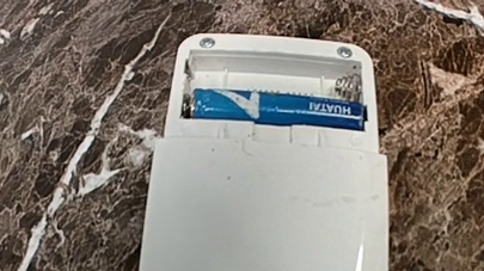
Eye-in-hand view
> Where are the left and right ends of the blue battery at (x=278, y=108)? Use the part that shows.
(x=192, y=104) and (x=364, y=118)
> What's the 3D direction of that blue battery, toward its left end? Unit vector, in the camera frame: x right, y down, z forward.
(-1.00, -0.06, 0.07)
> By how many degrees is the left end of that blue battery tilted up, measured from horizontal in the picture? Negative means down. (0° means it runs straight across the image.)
5
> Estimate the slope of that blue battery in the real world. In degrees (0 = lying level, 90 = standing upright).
12 deg
